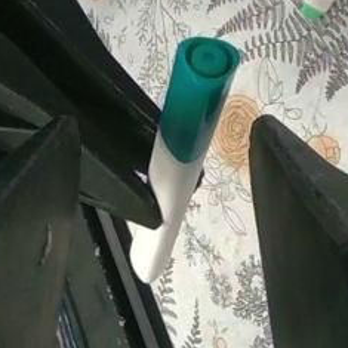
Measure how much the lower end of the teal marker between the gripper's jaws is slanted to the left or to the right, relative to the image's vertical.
To the left by 14 deg
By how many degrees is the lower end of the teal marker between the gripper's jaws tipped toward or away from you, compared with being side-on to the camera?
Away from me by 63 deg
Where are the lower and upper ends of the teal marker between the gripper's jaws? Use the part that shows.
(148, 283) and (209, 37)
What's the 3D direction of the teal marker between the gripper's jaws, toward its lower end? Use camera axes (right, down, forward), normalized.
(-0.12, 0.47, 0.87)
